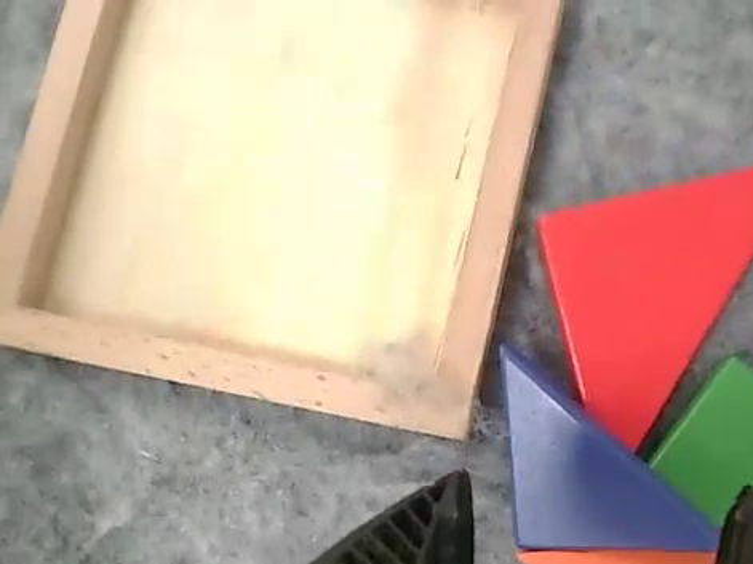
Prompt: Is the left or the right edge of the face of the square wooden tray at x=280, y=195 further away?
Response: The left edge.

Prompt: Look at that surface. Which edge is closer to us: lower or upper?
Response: The lower edge.

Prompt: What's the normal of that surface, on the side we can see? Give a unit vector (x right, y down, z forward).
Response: x=-0.23, y=-0.23, z=-0.95

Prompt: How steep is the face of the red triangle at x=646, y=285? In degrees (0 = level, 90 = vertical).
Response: 3 deg.

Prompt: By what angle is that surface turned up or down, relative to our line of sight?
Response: Up by 11 deg.

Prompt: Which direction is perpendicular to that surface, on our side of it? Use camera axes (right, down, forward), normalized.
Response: x=-0.18, y=-0.20, z=-0.96

